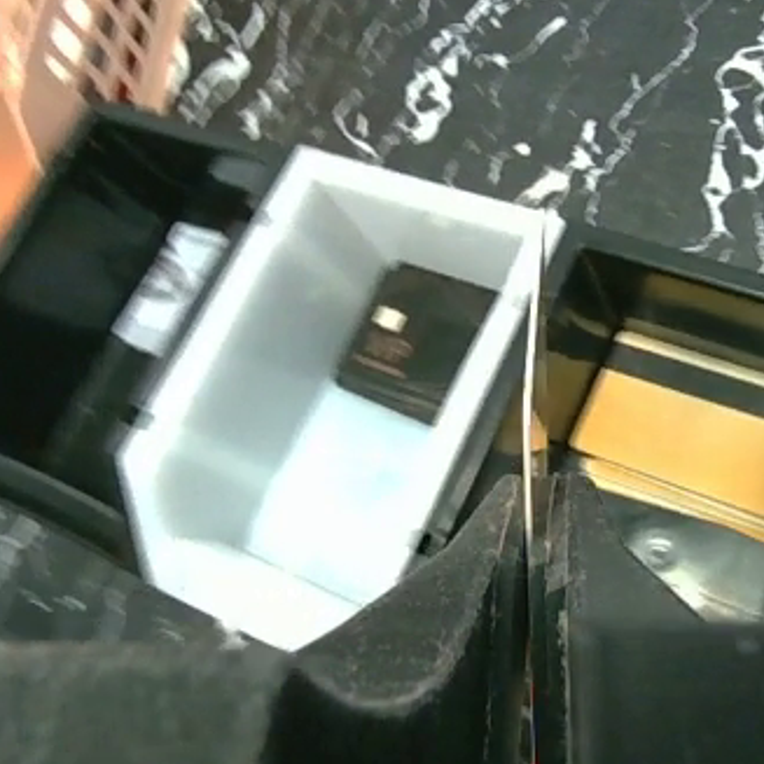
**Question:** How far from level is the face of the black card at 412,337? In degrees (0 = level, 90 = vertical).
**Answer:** 6°

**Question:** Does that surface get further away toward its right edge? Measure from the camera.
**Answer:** no

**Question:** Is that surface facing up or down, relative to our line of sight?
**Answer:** up

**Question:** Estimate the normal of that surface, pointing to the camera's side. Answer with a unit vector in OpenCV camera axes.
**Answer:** x=-0.45, y=-0.27, z=-0.85

